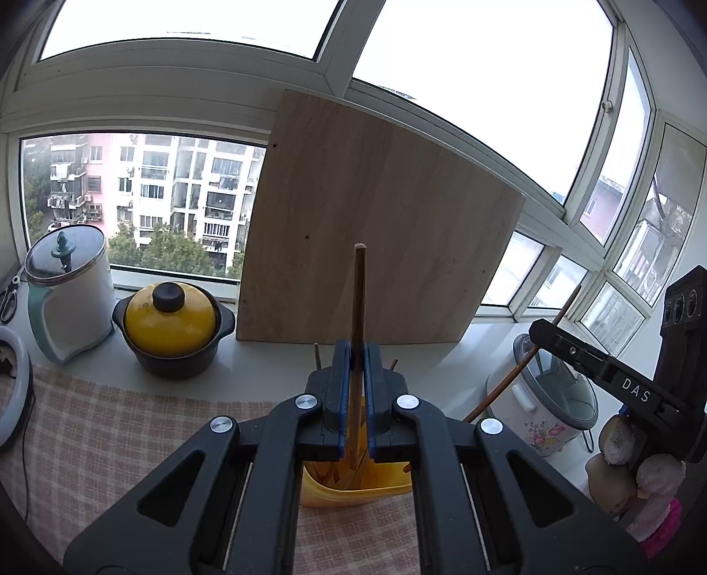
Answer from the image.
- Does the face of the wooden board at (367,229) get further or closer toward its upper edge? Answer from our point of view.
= closer
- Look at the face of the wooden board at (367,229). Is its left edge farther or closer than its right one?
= closer
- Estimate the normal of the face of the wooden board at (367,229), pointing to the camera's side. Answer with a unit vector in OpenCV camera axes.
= x=0.34, y=0.49, z=-0.80
